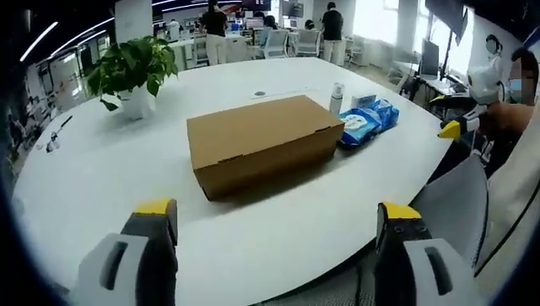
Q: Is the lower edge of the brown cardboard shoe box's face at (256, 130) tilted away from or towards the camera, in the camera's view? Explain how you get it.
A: Normal (right, down, forward): [0.00, -0.74, -0.68]
Result: towards
